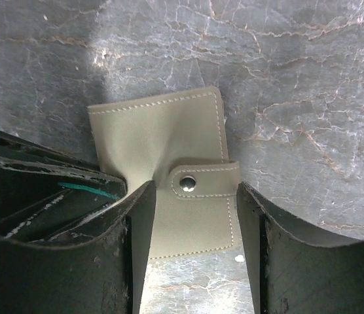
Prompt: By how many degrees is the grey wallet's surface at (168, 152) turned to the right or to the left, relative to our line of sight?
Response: 6° to the left.

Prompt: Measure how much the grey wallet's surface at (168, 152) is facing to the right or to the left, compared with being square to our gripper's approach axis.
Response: 0°.

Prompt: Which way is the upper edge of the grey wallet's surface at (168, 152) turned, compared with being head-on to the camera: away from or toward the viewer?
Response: Toward the viewer.

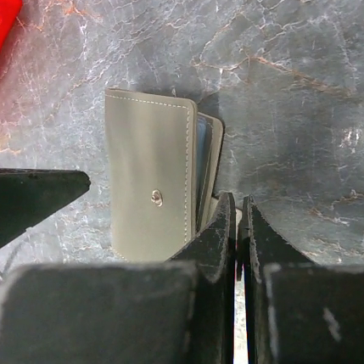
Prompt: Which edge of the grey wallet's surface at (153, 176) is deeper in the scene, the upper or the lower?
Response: The lower edge.

